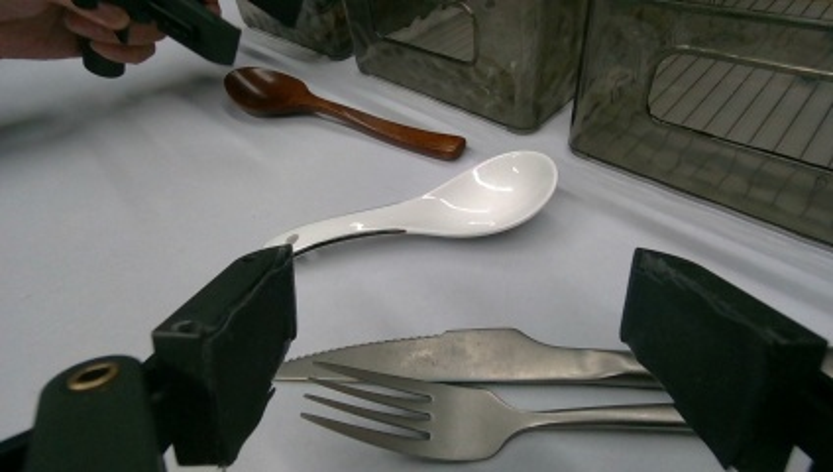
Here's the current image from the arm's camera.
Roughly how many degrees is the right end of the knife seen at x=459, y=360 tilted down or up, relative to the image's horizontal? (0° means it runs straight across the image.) Down by 2°
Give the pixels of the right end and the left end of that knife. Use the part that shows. x=656, y=365 and x=278, y=354
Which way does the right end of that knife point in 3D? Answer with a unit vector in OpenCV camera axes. x=0.98, y=-0.02, z=-0.18
